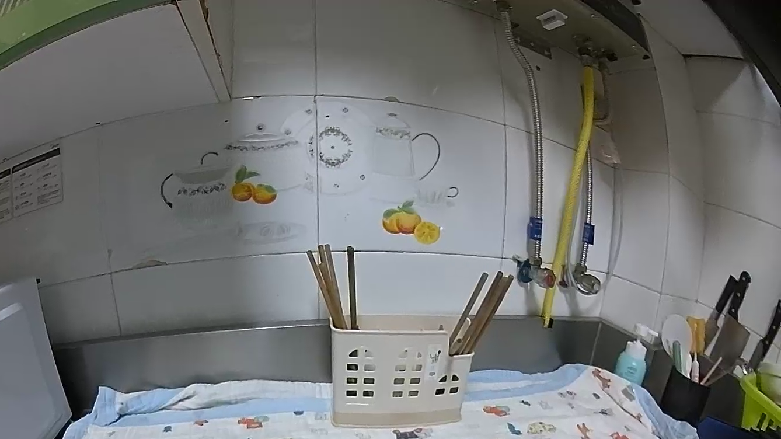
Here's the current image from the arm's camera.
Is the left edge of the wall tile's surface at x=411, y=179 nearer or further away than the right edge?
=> Nearer.
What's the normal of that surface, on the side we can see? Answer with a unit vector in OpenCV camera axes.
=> x=0.32, y=0.03, z=-0.95
